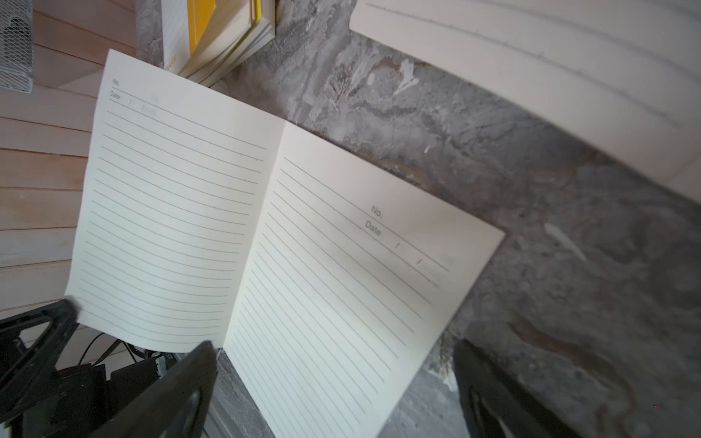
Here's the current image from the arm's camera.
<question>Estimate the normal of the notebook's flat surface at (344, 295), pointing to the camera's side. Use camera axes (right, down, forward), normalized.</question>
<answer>[-0.61, 0.04, -0.79]</answer>
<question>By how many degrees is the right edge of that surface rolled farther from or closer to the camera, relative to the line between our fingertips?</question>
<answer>40° closer to the camera.</answer>
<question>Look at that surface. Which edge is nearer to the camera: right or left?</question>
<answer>The right edge.</answer>
